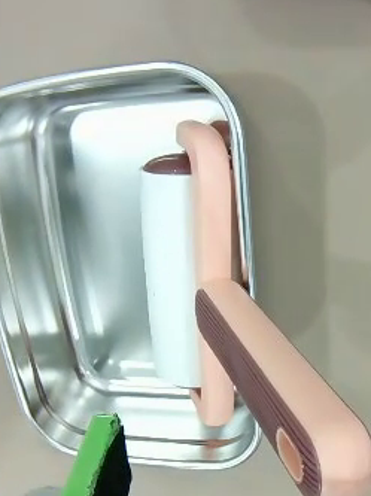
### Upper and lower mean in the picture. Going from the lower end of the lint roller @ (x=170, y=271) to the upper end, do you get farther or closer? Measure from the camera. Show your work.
Ends: upper (x=165, y=154); lower (x=178, y=388)
Axis, lower to upper (right, down, forward): (-0.04, -0.95, -0.30)
Result: Closer

